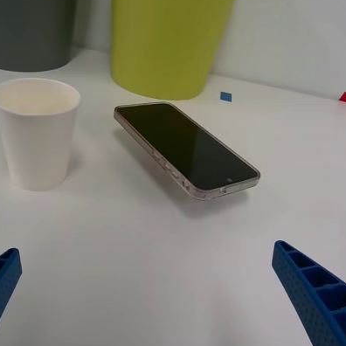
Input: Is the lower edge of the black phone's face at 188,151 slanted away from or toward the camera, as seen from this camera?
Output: toward
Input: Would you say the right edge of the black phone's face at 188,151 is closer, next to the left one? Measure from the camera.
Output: no
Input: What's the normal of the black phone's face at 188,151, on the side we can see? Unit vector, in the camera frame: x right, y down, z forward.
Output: (0.20, -0.80, -0.56)
